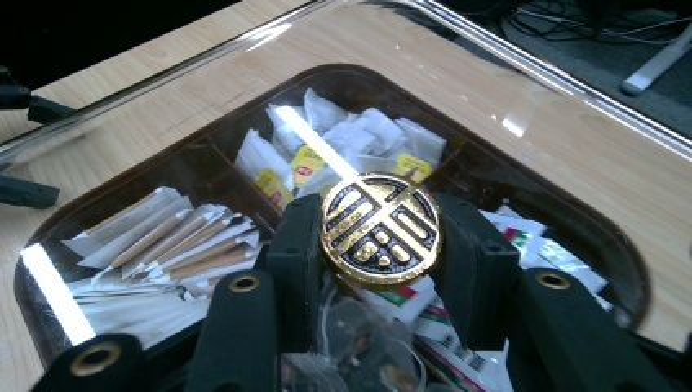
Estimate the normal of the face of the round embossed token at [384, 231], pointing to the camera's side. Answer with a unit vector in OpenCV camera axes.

(-0.07, -0.53, -0.85)

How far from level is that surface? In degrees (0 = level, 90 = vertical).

4°

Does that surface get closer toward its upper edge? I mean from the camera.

nope

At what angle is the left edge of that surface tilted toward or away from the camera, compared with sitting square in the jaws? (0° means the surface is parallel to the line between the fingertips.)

away from the camera by 4°

